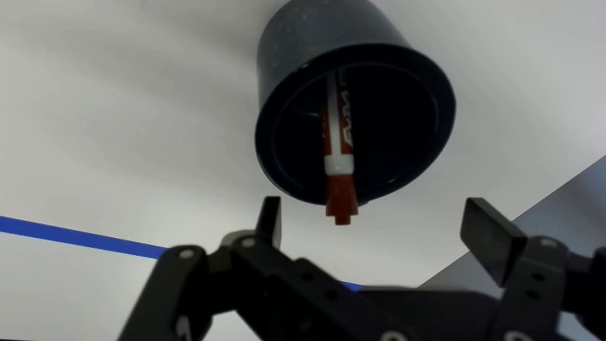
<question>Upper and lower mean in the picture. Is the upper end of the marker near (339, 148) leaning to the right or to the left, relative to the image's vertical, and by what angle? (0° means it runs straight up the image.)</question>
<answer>3° left</answer>
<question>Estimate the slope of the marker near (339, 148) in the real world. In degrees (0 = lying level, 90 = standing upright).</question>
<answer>51°</answer>
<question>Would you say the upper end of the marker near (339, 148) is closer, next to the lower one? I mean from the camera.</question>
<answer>no</answer>
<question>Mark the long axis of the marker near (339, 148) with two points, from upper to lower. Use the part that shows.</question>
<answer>(335, 70) and (343, 224)</answer>
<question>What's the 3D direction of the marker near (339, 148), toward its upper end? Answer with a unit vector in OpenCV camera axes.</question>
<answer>(-0.04, -0.99, 0.13)</answer>
